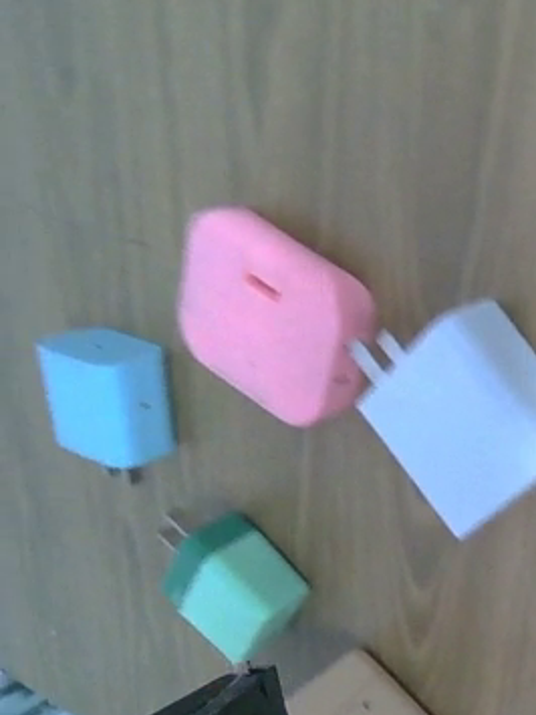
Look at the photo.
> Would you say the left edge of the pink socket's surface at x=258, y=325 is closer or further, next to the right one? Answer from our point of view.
further
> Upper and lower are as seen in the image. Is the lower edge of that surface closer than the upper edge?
no
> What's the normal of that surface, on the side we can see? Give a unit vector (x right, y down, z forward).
x=-0.72, y=0.23, z=-0.65
